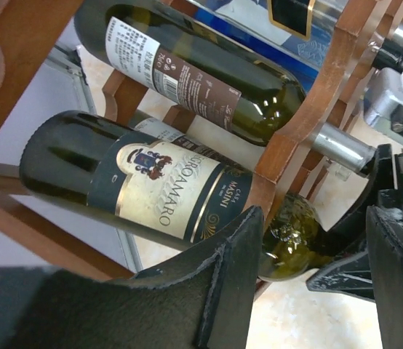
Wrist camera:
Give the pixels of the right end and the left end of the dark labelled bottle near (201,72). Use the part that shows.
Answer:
(295,118) and (76,11)
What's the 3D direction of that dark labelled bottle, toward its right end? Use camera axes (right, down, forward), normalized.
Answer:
x=0.84, y=0.44, z=-0.31
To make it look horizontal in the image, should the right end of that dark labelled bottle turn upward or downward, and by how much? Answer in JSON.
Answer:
{"turn": "up", "degrees": 26}
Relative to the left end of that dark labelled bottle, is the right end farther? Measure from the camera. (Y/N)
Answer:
N
